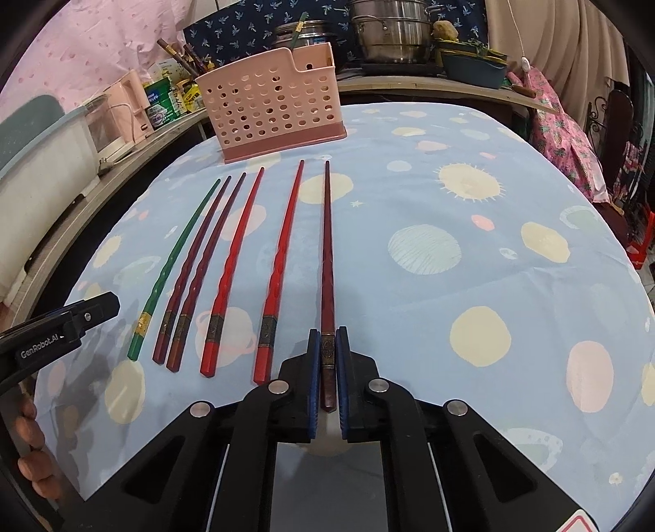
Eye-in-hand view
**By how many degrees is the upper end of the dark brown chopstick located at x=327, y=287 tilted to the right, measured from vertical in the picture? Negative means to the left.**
0

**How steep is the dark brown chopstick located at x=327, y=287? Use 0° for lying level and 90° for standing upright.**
1 deg

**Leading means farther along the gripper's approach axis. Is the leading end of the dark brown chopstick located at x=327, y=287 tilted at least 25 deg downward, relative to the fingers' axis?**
No

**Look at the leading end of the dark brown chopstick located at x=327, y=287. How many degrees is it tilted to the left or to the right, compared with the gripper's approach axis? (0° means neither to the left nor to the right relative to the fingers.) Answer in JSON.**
{"direction": "left", "degrees": 1}

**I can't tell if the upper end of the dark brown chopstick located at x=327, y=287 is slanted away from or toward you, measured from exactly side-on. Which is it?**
Away

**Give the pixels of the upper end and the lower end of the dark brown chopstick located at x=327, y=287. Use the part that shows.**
x=327, y=161 and x=328, y=412

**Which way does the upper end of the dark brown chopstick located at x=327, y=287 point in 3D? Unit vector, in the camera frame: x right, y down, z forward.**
(0.00, -0.73, 0.68)

